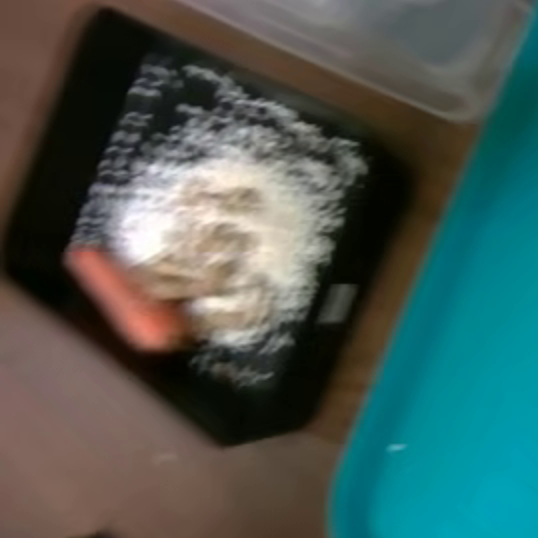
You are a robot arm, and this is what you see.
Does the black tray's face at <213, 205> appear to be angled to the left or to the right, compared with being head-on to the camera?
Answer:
To the left.
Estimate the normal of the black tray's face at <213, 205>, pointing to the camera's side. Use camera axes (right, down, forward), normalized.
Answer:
x=-0.73, y=-0.24, z=-0.64
